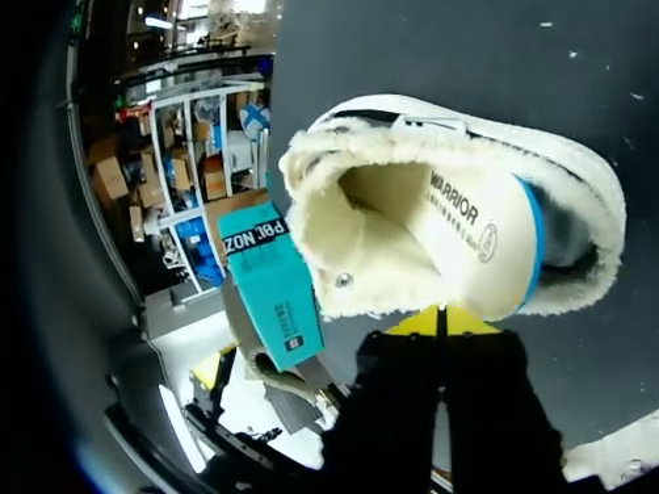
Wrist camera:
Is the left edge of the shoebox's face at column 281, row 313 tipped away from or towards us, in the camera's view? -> Towards.
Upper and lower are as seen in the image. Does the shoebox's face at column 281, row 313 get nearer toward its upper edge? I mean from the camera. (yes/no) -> Yes.
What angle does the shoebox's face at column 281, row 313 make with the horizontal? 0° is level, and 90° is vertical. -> 89 degrees.
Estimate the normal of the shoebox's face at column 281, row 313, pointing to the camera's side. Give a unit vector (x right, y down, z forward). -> [0.49, 0.56, -0.67]
